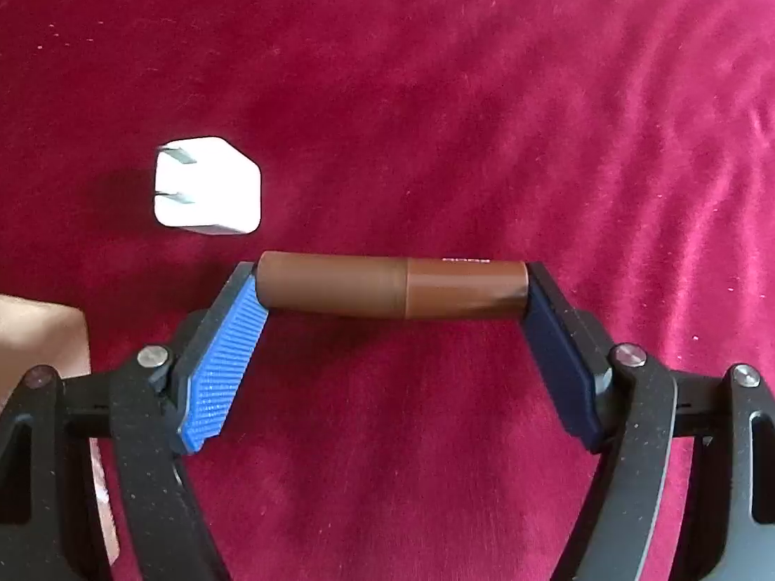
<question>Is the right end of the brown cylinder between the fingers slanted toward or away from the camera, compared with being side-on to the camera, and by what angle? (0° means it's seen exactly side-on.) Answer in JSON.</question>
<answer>{"direction": "toward", "degrees": 3}</answer>
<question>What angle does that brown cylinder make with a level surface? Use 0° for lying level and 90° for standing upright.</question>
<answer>2°</answer>
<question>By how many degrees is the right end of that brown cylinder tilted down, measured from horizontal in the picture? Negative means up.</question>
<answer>3</answer>
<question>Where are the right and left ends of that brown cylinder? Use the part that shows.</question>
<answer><528, 291> and <253, 278></answer>
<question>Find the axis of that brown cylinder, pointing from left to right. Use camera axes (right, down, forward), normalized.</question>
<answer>(1.00, 0.05, -0.06)</answer>
